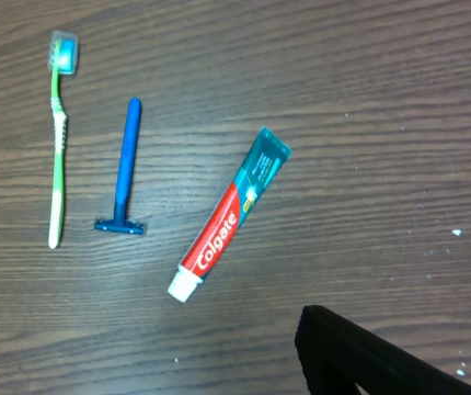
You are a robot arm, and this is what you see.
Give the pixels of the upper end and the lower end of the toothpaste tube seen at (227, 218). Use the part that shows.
(282, 135) and (174, 297)
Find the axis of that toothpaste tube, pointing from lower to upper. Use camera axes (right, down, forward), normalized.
[0.52, -0.82, 0.23]
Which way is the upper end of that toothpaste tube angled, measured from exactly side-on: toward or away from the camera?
away from the camera
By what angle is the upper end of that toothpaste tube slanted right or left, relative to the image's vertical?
34 degrees right
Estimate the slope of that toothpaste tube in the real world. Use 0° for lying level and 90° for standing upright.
4 degrees
